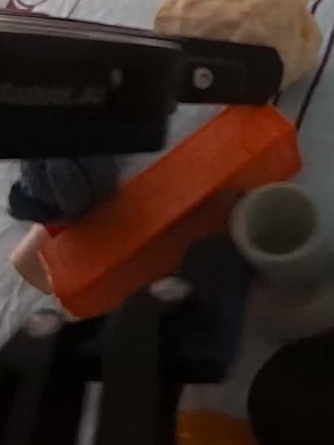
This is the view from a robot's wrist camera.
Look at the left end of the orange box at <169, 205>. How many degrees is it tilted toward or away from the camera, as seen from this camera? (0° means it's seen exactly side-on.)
Away from the camera by 4°.
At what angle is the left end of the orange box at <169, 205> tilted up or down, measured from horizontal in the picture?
Down by 38°.
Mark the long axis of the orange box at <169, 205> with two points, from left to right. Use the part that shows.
<55, 296> and <284, 114>
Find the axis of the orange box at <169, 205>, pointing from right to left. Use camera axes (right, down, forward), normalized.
x=-0.78, y=0.62, z=0.09
